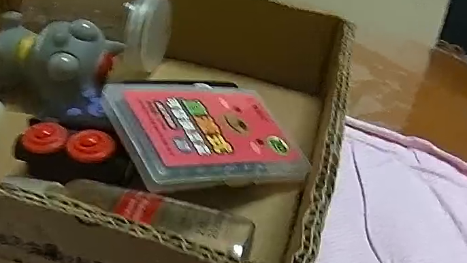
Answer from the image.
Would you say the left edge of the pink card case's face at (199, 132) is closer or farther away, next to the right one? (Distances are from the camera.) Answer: closer
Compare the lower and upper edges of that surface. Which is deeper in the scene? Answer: the upper edge
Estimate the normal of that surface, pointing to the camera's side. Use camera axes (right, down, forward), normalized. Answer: x=0.47, y=-0.69, z=-0.56
